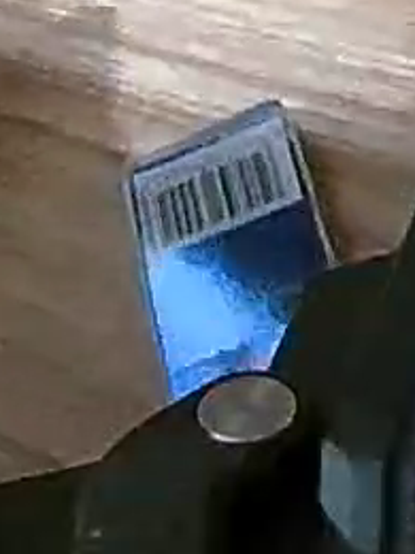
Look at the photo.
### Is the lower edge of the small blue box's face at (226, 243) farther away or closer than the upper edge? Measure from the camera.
closer

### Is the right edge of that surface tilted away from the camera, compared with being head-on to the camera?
no

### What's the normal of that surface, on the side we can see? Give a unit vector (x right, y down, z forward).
x=-0.44, y=-0.44, z=-0.78

